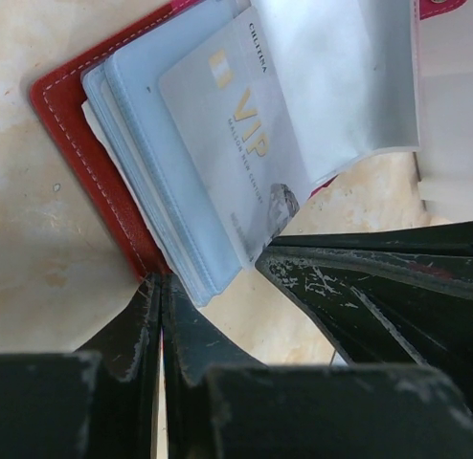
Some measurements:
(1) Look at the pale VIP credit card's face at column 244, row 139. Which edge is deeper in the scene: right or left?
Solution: Right.
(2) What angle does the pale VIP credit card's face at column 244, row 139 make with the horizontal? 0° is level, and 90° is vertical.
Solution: 2 degrees.
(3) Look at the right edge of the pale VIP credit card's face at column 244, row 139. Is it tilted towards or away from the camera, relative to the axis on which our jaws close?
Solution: Away.
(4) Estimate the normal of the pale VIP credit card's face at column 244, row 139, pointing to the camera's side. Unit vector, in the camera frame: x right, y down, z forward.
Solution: [0.74, 0.16, -0.65]
